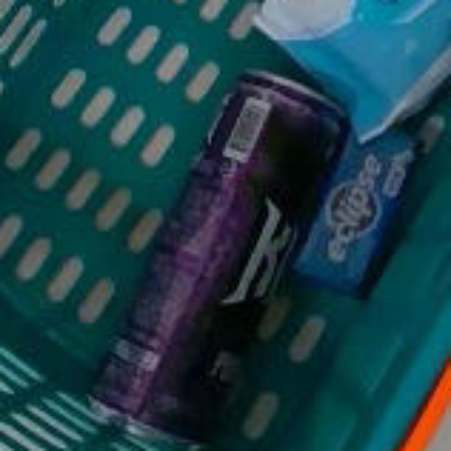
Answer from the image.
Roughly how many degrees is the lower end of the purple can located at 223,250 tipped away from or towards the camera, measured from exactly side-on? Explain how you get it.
Ends: lower 138,432; upper 300,86
Axis, upper to lower (right, down, forward): [-0.42, 0.90, -0.06]
Result: 2° towards.

